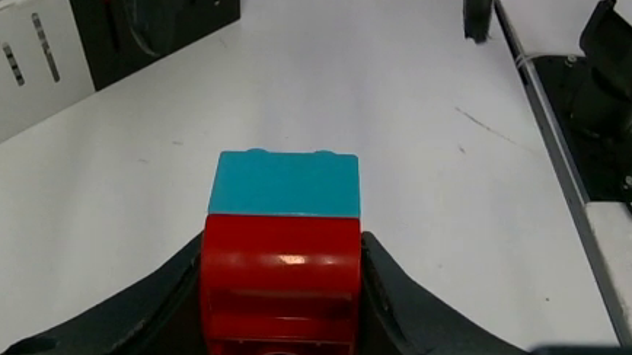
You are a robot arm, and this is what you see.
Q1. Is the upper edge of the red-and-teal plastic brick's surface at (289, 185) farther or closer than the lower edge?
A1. farther

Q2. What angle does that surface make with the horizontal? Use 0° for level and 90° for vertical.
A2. 5°

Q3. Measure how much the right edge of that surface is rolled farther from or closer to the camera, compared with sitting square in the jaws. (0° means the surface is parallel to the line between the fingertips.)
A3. farther by 1°

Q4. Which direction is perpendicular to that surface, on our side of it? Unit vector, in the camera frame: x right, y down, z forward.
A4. [0.02, -0.64, -0.77]

